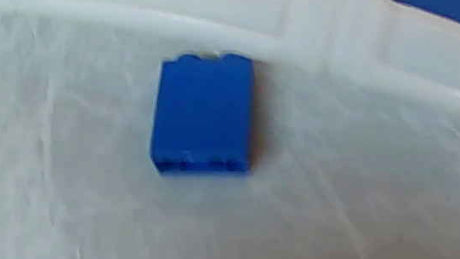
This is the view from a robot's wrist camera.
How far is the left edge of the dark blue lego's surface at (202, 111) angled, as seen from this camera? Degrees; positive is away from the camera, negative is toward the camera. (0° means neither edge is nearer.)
10
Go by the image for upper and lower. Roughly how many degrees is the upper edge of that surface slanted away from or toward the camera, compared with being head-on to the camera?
29° away from the camera
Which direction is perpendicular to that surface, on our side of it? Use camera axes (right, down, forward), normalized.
(-0.11, -0.44, -0.89)
